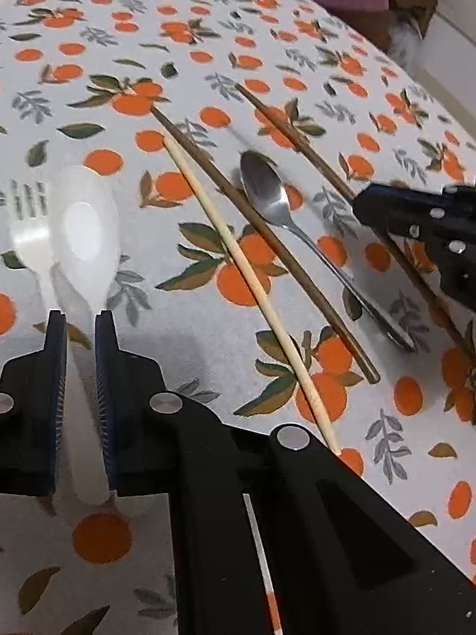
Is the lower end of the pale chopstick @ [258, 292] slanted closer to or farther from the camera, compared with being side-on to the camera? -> closer
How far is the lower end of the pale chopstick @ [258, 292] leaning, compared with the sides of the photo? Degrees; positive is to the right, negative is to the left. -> 29
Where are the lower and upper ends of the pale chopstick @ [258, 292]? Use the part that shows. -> [338, 454] and [162, 135]
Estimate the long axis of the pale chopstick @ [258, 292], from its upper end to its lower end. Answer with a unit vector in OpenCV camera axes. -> x=0.46, y=0.86, z=-0.22
